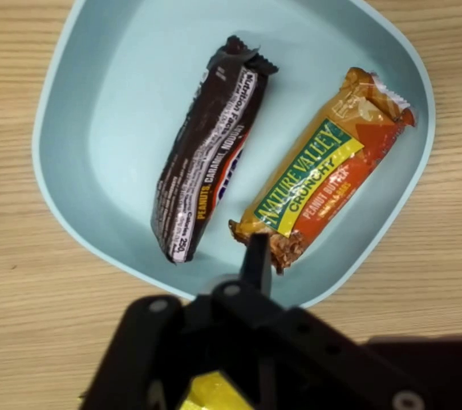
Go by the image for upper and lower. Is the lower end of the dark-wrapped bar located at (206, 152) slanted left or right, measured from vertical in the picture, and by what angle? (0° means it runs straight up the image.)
Left by 21 degrees
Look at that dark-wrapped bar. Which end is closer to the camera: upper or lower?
Upper
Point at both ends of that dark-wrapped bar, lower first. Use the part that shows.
(164, 260) and (248, 42)
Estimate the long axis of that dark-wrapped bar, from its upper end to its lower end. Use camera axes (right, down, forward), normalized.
x=-0.36, y=0.85, z=0.38
